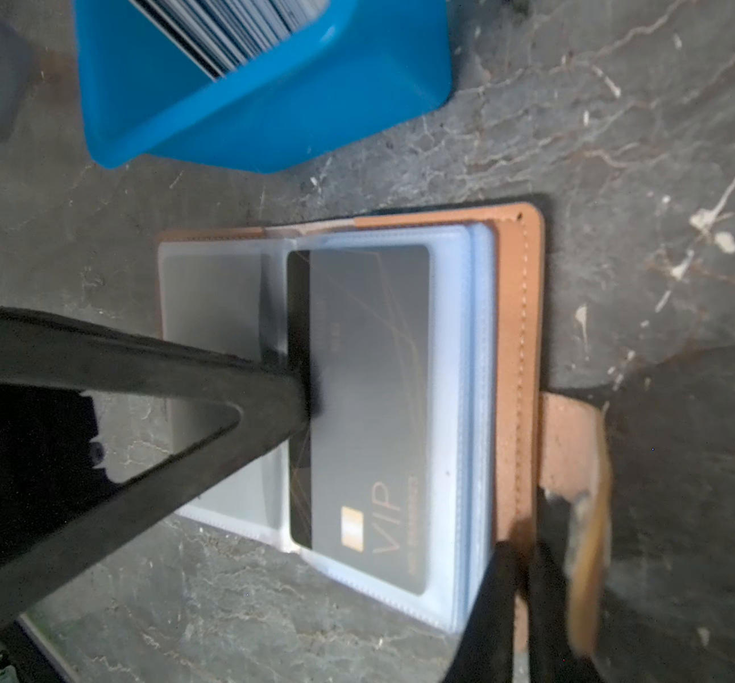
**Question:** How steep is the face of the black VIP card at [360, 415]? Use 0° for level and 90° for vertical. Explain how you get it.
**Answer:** Normal (right, down, forward): [-0.73, 0.05, -0.68]
Up: [-0.72, 0.06, -0.69]
Result: 1°

